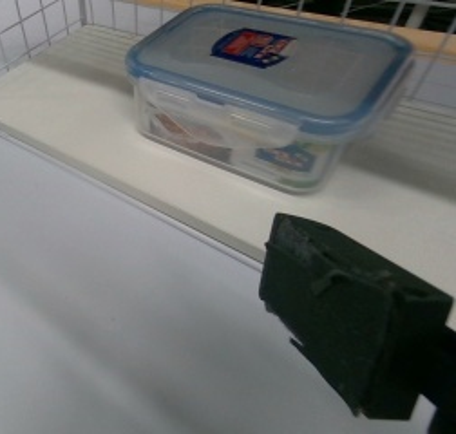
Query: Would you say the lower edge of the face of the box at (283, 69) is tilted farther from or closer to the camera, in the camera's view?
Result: closer
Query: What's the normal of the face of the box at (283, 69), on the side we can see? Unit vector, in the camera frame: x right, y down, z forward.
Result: x=0.15, y=-0.64, z=-0.75
